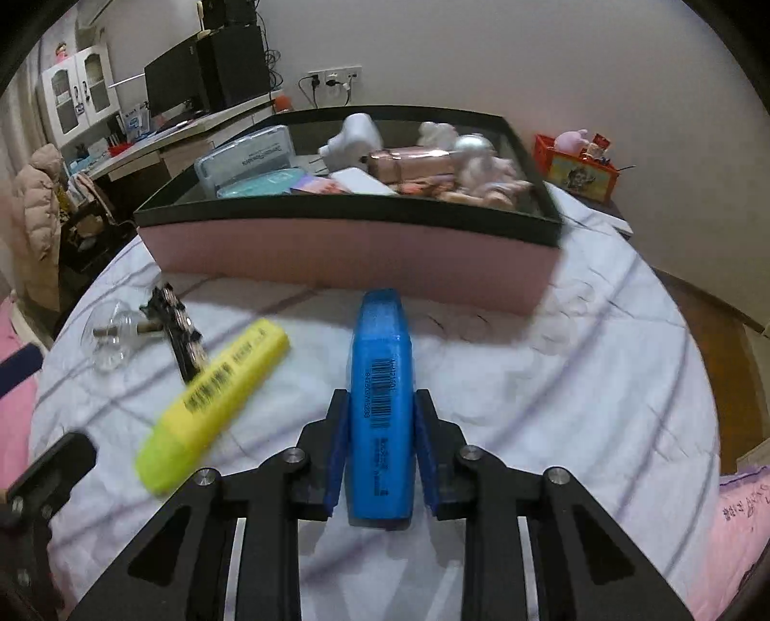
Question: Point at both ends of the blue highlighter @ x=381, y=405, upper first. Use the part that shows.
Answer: x=382, y=289 and x=380, y=520

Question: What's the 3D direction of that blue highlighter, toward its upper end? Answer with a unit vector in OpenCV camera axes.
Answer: [0.00, -0.81, 0.58]

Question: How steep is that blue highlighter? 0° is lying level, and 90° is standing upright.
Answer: 4 degrees

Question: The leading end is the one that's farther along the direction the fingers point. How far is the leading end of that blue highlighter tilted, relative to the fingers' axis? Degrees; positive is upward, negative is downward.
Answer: 42

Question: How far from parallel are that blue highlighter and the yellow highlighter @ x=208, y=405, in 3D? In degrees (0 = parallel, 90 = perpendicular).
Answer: 31 degrees

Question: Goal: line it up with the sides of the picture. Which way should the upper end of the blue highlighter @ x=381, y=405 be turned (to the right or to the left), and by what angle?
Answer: turn it left by 1 degree

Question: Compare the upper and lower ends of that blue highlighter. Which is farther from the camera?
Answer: upper

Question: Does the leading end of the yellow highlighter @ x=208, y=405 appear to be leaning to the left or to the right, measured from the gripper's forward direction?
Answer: right

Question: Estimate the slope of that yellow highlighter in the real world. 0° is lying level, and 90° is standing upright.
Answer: 3 degrees

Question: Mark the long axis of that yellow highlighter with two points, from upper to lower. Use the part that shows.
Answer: x=280, y=327 and x=144, y=486

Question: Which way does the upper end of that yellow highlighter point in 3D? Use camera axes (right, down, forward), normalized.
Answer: [0.51, -0.64, 0.58]

